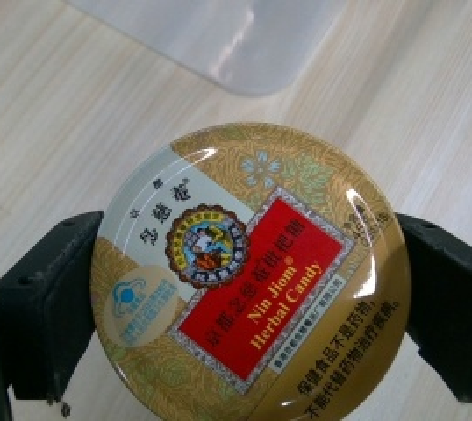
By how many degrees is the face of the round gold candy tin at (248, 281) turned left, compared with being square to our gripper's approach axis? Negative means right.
1

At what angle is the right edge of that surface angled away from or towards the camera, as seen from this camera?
5 degrees away from the camera

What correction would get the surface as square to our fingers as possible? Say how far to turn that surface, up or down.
Turn it 21 degrees down

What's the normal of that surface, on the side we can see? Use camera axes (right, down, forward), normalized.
[0.05, -0.05, -1.00]

